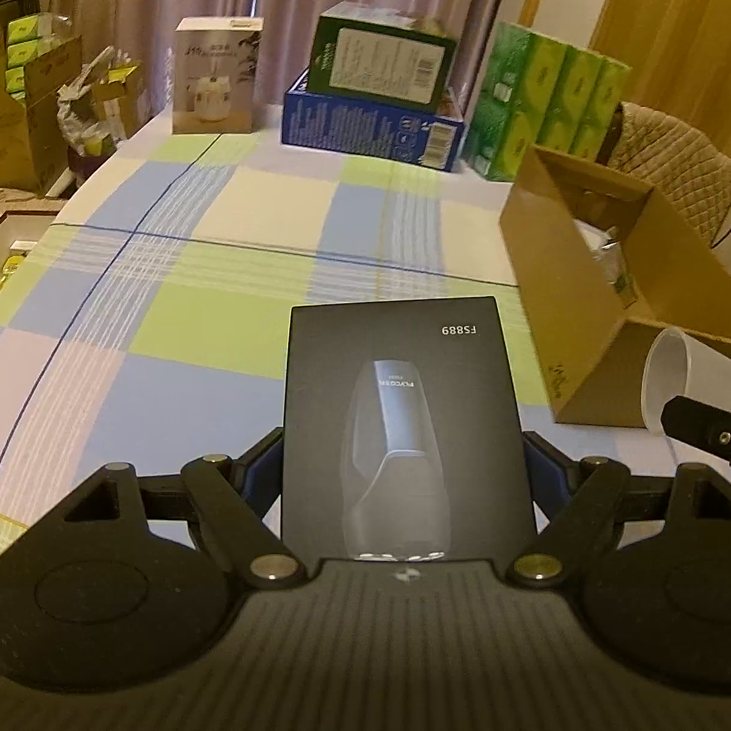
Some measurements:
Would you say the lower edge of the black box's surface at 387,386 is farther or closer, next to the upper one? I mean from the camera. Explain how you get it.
Normal (right, down, forward): (-0.07, -0.49, -0.87)
Result: closer
